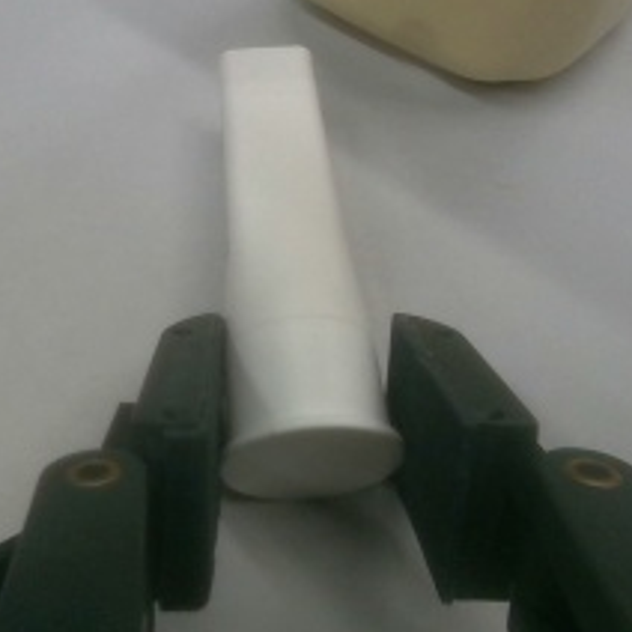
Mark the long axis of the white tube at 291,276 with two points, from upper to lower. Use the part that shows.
260,47 and 321,496

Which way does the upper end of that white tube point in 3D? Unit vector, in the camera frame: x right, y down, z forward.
[-0.13, -0.82, 0.56]

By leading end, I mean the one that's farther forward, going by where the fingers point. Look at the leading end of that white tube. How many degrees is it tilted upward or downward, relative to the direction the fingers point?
Upward by 38 degrees.

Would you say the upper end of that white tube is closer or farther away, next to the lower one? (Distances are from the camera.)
Farther away.

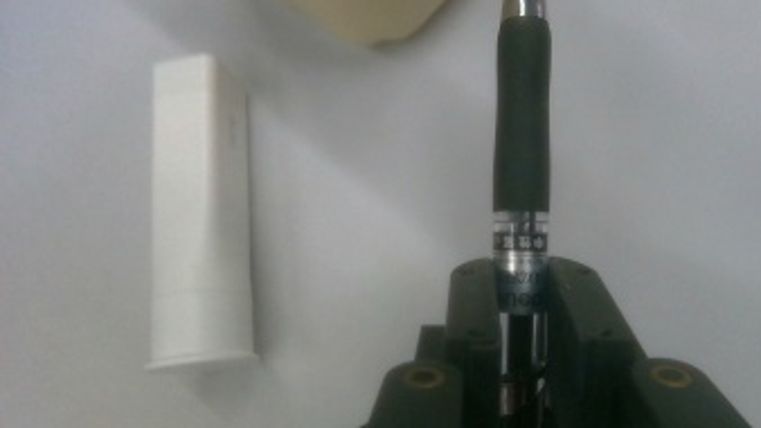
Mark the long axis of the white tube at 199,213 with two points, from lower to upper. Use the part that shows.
200,364 and 199,54

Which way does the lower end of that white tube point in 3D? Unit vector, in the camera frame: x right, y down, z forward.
[0.09, 0.92, -0.37]

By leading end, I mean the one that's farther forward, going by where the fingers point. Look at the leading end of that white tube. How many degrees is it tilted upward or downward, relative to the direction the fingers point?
Upward by 57 degrees.

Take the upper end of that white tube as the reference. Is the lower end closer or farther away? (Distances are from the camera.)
Closer.

